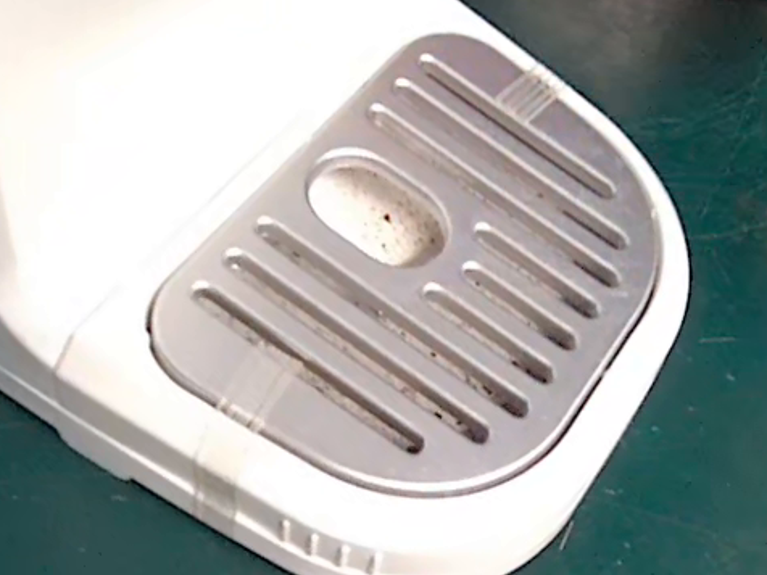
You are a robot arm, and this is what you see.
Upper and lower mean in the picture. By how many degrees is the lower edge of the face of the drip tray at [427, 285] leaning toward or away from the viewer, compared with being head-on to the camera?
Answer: Toward by 34 degrees.
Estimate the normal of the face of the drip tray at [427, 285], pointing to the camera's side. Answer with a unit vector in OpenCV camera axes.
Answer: x=0.13, y=-0.55, z=-0.82
